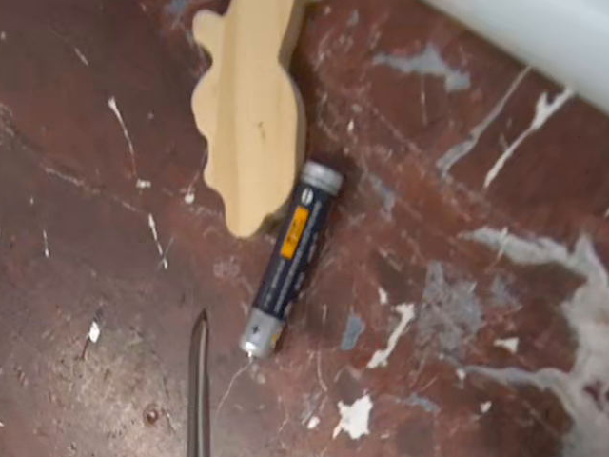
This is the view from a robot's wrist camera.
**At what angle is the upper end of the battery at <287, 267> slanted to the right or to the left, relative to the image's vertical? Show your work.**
Ends: upper <327, 166>; lower <251, 357>
Result: 22 degrees to the right.

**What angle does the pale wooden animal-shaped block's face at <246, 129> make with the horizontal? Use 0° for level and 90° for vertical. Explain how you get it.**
Normal (right, down, forward): (-0.29, -0.12, -0.95)
Up: (-0.28, -0.14, -0.95)
Result: 1 degree.

